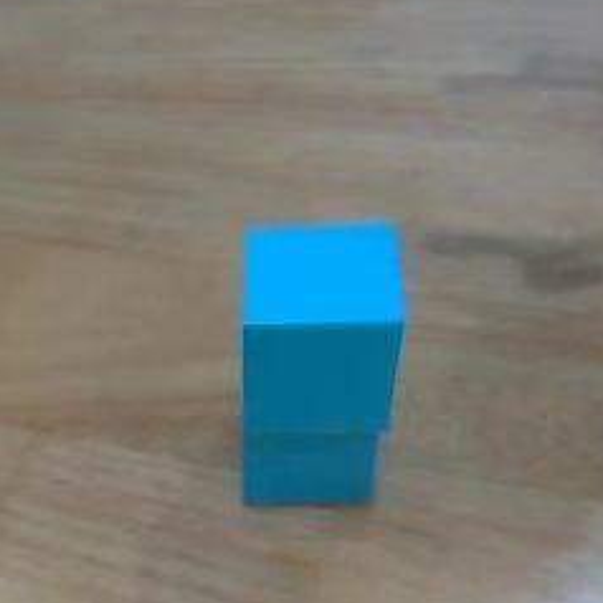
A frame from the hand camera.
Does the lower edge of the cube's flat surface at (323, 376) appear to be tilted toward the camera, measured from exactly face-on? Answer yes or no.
No.
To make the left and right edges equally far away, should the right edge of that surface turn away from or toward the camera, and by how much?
Turn it 2° toward the camera.
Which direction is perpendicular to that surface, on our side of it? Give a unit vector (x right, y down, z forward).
(0.02, 0.68, -0.73)
